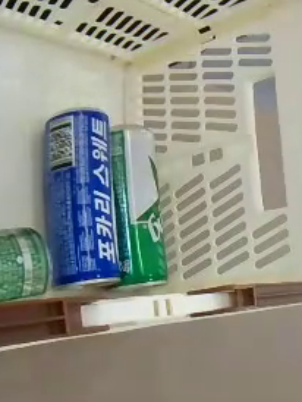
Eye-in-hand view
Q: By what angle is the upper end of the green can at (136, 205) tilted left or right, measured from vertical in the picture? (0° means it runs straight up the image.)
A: left by 4 degrees
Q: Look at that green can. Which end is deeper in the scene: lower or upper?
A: the upper end
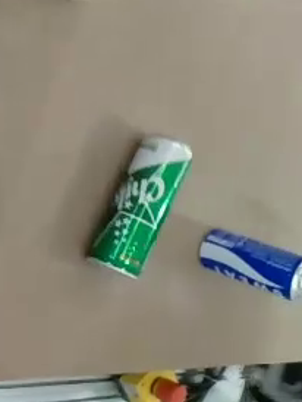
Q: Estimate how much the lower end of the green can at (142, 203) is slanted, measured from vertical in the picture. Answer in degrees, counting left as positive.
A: 25
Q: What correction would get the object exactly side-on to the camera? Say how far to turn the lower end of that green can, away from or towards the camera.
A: turn it away from the camera by 8 degrees
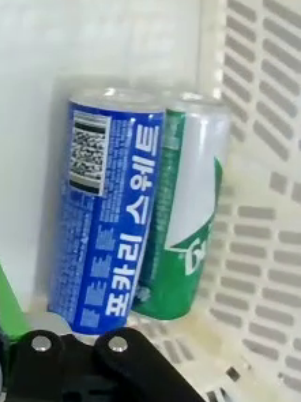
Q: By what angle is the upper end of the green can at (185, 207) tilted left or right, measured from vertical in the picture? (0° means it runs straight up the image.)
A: right by 10 degrees
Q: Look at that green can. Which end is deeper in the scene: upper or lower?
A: the lower end
